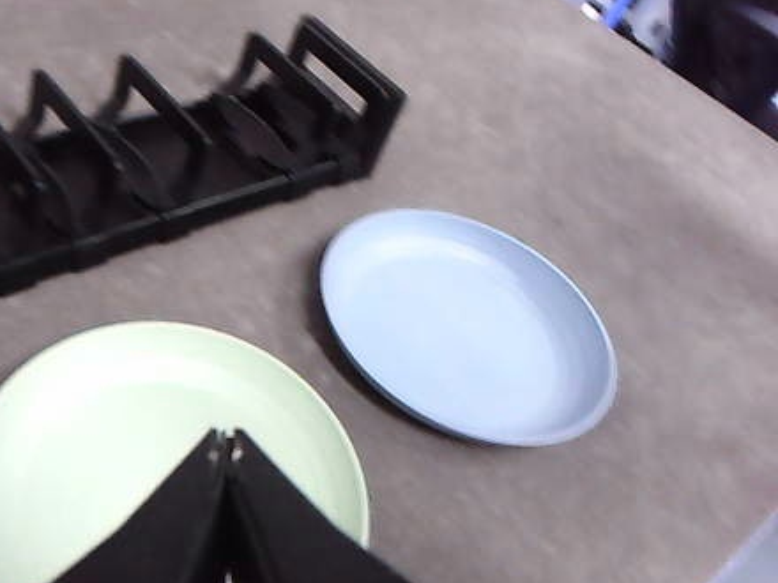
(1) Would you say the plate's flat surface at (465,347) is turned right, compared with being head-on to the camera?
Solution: yep
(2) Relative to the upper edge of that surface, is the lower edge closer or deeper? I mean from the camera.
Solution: closer
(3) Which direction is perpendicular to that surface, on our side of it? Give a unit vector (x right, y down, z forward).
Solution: x=0.36, y=-0.67, z=-0.65
